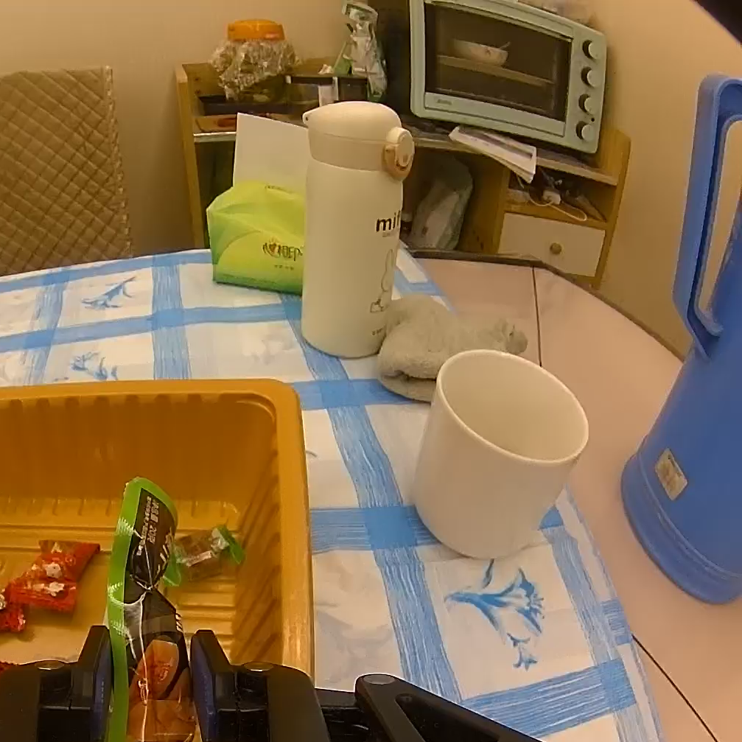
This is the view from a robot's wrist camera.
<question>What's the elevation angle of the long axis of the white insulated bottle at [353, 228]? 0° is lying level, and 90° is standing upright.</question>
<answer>89 degrees</answer>
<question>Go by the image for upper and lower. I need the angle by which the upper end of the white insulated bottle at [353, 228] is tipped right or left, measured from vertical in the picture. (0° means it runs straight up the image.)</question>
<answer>Right by 4 degrees</answer>
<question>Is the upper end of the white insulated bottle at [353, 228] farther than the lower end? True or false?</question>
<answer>False</answer>
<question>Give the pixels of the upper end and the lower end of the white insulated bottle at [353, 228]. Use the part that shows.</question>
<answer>[357, 100] and [341, 358]</answer>
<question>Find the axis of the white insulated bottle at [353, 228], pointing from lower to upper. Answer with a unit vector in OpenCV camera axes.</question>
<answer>(0.16, -0.81, -0.57)</answer>
